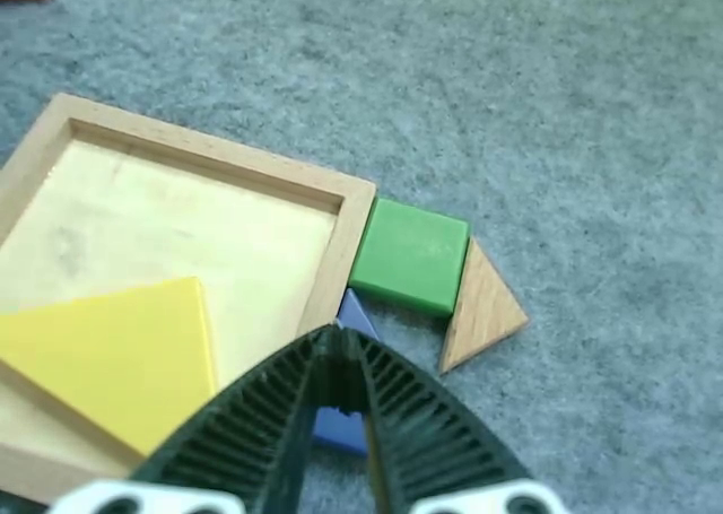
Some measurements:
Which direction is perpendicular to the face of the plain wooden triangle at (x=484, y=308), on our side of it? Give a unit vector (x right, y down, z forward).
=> (0.09, -0.36, -0.93)
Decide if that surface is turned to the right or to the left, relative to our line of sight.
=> to the right
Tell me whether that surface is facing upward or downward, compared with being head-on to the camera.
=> upward
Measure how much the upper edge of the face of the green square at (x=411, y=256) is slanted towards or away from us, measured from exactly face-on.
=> 26° away from us
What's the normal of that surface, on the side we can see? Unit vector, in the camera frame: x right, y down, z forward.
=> (0.04, -0.43, -0.90)
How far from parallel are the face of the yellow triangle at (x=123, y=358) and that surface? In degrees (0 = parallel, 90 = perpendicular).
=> 4°
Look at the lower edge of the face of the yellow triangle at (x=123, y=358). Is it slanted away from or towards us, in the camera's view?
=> towards us
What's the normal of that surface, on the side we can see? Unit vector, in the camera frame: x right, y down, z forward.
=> (0.10, -0.44, -0.89)
